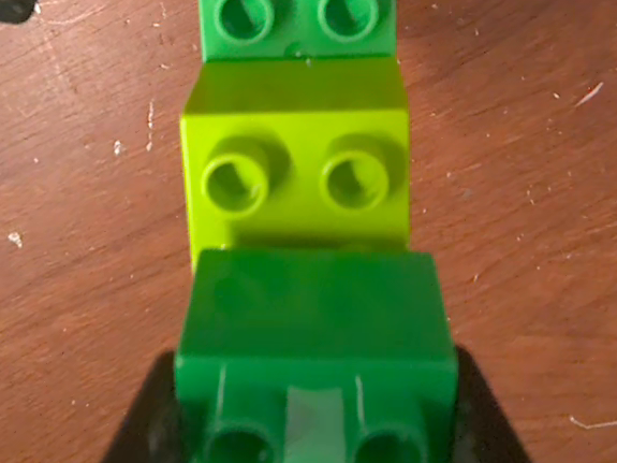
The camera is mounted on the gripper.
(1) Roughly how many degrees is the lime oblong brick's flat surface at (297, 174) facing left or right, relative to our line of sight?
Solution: left by 5°
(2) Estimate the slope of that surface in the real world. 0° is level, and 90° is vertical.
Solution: 10°
